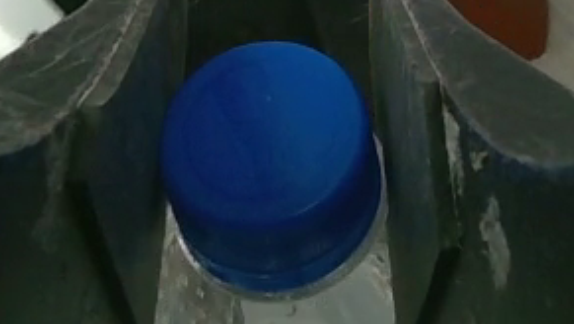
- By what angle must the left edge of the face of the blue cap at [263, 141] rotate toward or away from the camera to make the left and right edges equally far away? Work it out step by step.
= Normal (right, down, forward): x=-0.14, y=-0.42, z=-0.90
Result: turn it toward the camera by 10°
